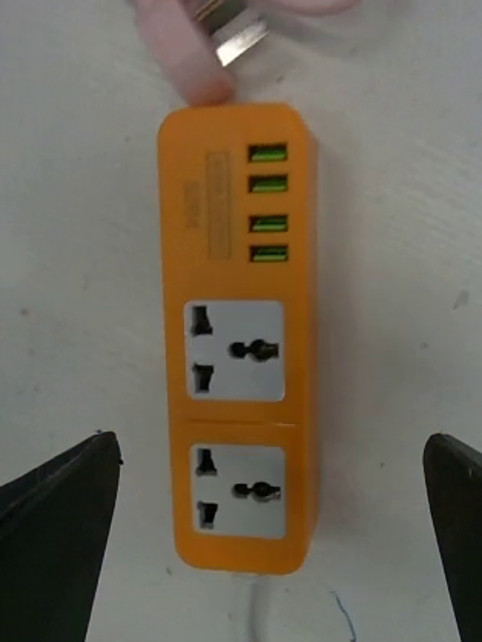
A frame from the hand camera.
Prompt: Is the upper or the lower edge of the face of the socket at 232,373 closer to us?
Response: The upper edge.

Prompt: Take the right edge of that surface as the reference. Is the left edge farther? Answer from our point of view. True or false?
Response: True.

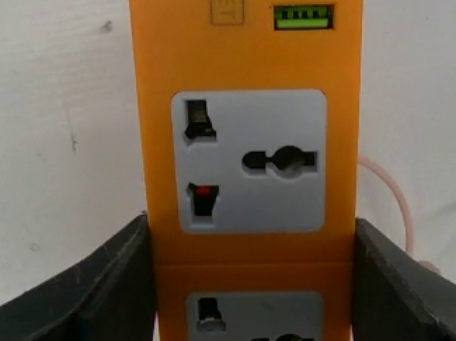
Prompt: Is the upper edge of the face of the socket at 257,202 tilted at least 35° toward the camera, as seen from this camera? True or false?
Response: False.

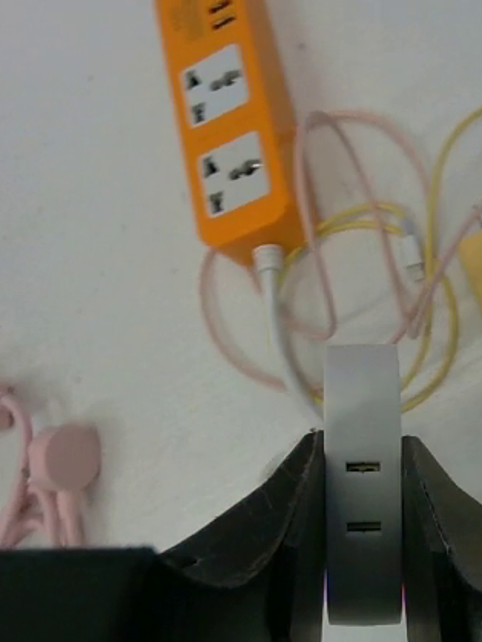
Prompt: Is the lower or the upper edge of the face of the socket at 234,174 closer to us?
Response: The lower edge.

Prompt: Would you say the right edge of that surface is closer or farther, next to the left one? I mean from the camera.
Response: Closer.

